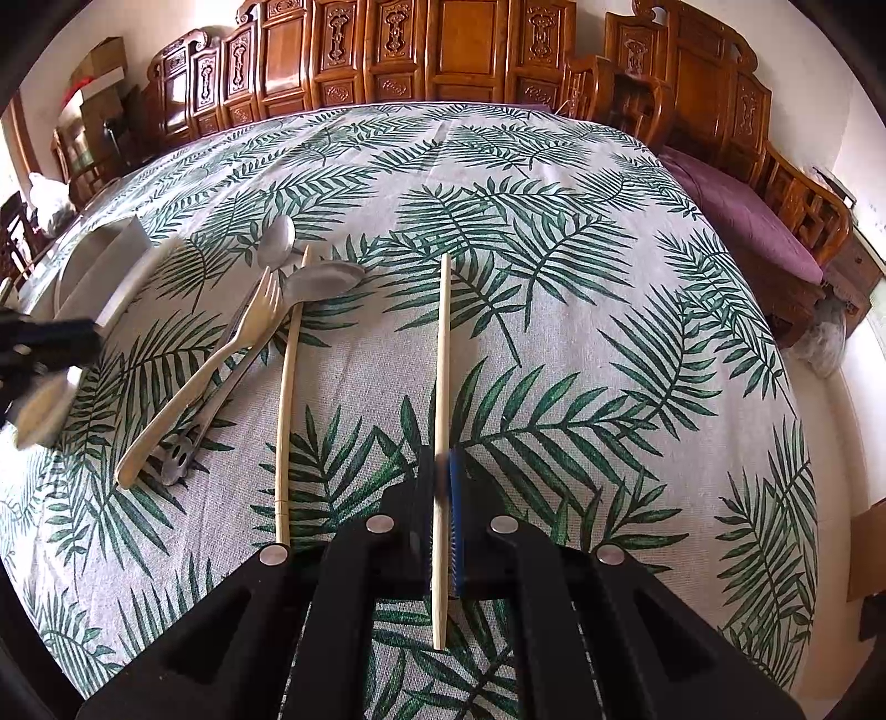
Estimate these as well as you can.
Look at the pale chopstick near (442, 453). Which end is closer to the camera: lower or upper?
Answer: Lower.
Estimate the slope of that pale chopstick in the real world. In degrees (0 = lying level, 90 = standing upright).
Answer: 2 degrees.
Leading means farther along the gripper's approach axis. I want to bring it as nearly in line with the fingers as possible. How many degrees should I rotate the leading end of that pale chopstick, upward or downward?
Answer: Turn it 45 degrees down.
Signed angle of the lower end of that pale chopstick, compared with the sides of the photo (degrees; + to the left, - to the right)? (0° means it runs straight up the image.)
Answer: 1
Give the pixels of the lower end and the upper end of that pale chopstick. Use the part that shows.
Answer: (439, 649) and (445, 253)
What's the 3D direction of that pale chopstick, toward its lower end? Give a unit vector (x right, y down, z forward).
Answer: [-0.01, 0.84, -0.54]
